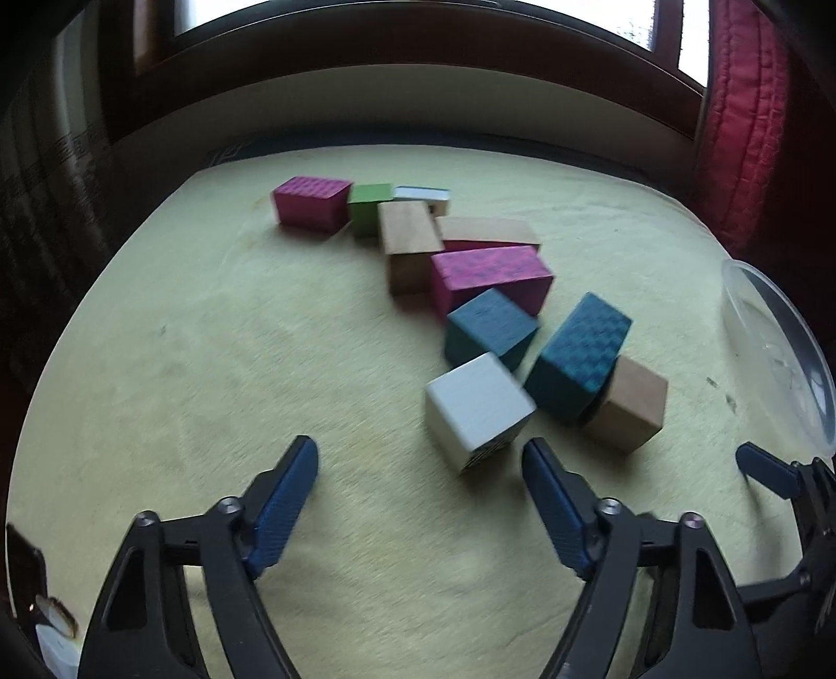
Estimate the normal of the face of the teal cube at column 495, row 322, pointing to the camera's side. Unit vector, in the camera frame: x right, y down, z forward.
[0.02, -0.60, -0.80]
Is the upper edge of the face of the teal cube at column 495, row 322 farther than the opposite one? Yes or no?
yes
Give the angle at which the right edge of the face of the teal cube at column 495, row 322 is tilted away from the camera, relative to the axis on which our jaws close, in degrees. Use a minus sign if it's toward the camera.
0
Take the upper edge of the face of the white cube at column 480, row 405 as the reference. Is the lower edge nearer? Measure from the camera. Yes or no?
yes
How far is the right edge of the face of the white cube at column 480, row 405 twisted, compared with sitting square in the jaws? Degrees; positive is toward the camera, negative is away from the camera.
0
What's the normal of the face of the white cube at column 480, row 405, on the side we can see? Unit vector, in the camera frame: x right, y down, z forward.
[0.02, -0.62, -0.79]
